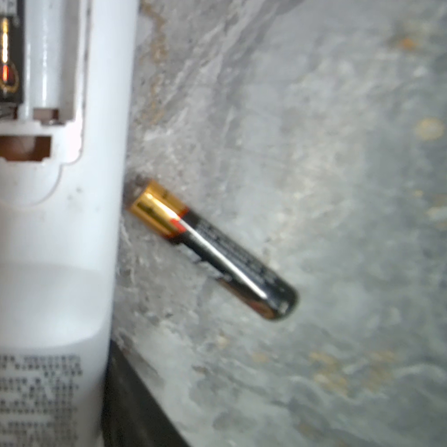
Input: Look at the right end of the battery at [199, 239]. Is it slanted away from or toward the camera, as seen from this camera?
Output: Away from the camera
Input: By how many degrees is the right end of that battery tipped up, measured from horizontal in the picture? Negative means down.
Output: -37
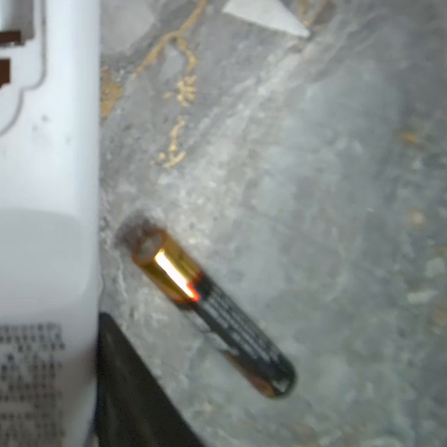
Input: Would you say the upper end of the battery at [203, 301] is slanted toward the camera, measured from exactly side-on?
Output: Yes
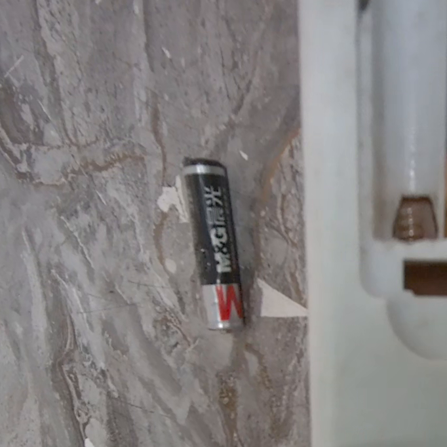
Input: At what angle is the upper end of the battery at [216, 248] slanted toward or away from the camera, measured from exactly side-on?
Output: Away from the camera by 4 degrees
